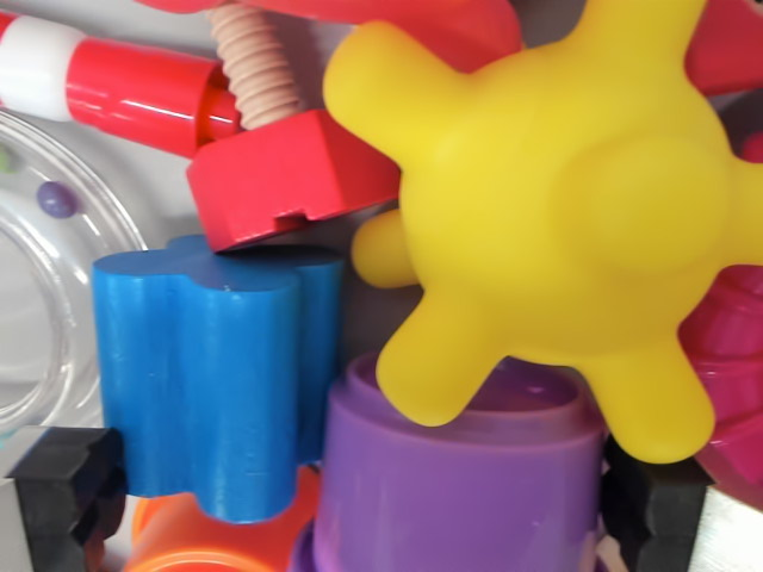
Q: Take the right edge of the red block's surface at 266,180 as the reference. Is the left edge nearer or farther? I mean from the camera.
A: Farther.
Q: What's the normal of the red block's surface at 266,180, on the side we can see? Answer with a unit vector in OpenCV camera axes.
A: x=-0.21, y=0.10, z=-0.97
